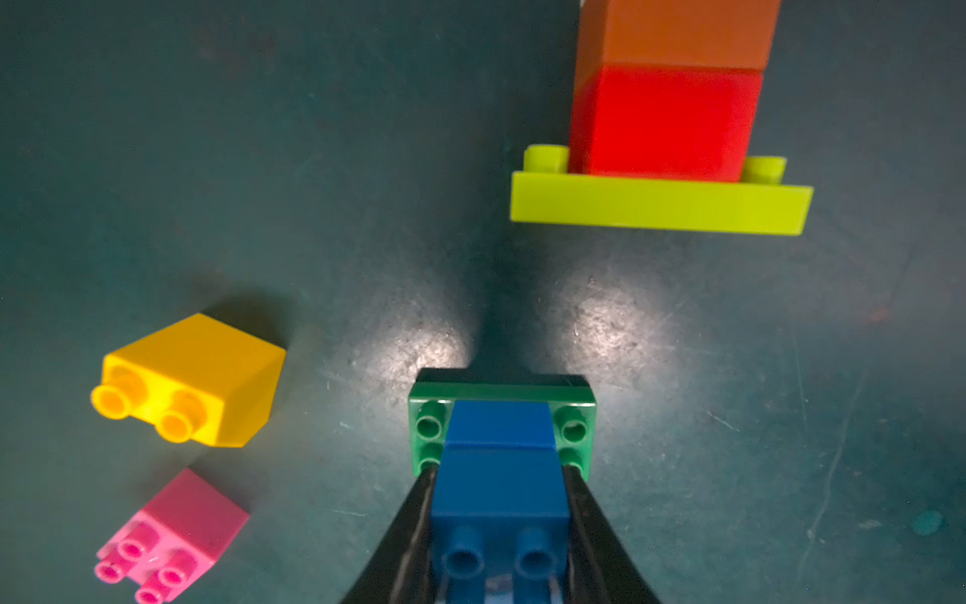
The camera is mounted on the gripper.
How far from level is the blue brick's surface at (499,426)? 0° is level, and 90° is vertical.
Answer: 90°.
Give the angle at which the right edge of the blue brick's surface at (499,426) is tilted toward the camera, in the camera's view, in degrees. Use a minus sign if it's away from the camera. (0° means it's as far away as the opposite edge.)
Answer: -6
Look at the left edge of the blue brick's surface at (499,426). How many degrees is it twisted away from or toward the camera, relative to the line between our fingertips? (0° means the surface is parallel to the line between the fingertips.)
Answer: 3° toward.
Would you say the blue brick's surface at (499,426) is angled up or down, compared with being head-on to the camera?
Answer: Up.
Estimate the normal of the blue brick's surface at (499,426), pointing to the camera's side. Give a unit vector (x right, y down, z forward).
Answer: (0.05, -0.94, -0.33)
